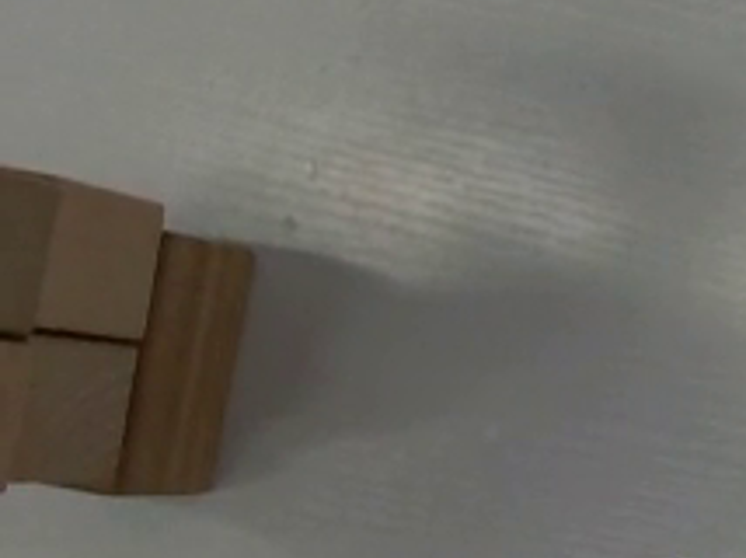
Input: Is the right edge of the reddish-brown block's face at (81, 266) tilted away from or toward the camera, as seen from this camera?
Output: away from the camera
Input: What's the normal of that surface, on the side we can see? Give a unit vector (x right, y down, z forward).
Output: [0.86, 0.11, -0.49]
